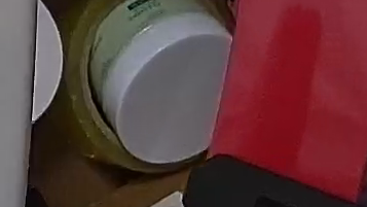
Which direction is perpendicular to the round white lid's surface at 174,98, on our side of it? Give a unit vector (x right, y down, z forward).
[0.45, 0.53, -0.72]
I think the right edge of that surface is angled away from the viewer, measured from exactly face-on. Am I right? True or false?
True.
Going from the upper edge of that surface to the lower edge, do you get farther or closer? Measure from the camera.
Farther.
